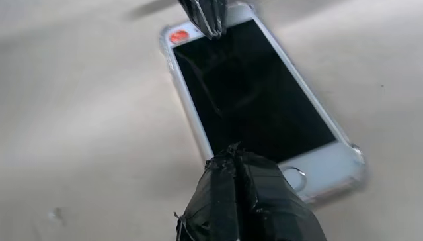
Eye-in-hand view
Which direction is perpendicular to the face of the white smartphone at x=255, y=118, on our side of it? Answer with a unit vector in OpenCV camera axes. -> (-0.15, -0.54, -0.83)
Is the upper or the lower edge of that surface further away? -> upper
